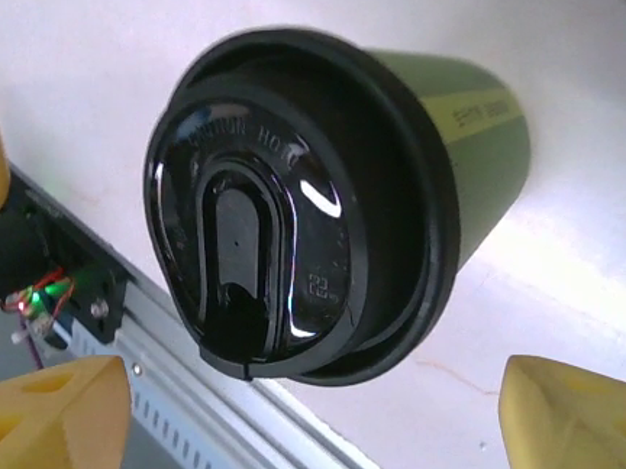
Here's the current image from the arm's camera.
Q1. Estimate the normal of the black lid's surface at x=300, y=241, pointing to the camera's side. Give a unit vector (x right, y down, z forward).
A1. x=-0.55, y=0.26, z=-0.79

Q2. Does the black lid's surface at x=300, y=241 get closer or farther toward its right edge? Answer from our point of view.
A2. closer

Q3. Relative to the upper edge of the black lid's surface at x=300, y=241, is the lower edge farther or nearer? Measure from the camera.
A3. farther

